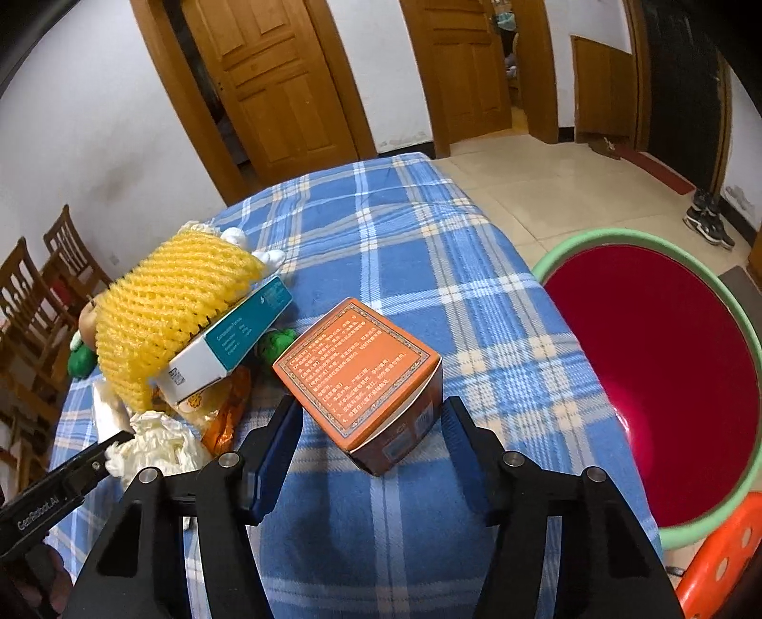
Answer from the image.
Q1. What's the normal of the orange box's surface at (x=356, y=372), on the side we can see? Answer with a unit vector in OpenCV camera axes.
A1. [-0.16, -0.65, -0.74]

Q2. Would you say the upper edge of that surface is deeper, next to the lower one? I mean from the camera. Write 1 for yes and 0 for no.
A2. 1

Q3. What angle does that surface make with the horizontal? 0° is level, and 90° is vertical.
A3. 4 degrees

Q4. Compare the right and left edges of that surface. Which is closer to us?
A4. the right edge

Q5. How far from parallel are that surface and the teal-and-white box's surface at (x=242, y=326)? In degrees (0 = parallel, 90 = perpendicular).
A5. 73 degrees

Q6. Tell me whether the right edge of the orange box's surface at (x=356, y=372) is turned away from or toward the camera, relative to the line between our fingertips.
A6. toward the camera

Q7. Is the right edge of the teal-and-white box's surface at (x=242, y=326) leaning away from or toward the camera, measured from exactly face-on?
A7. away from the camera

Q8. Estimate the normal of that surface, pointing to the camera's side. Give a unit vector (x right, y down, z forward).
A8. [0.88, -0.43, -0.22]

